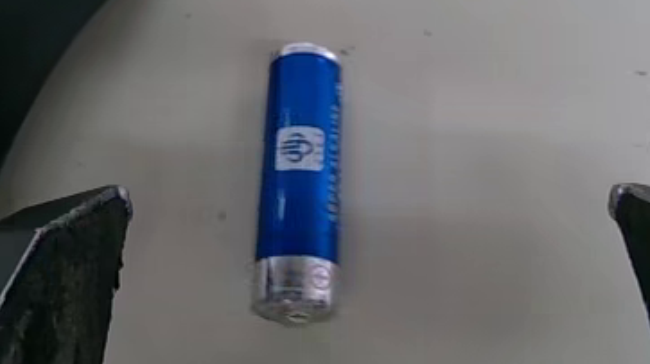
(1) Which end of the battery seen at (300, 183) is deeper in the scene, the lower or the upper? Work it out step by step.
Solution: Ends: lower (292, 324); upper (308, 43)
Axis, upper to lower (right, down, forward): [-0.04, 0.91, -0.42]
Result: the upper end
